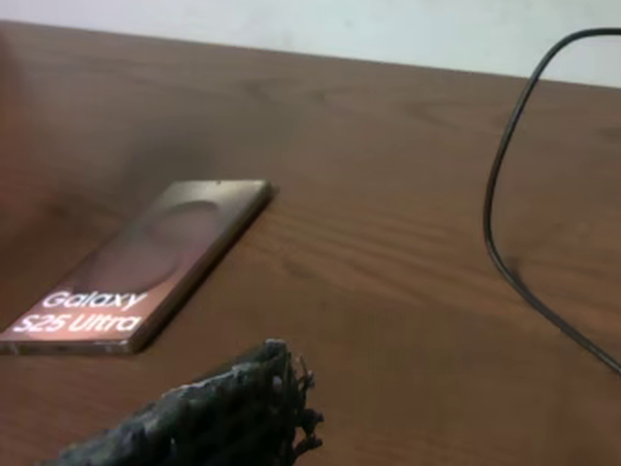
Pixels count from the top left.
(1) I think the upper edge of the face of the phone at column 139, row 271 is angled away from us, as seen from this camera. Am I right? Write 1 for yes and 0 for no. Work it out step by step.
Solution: Normal (right, down, forward): x=-0.26, y=-0.80, z=-0.54
Result: 1
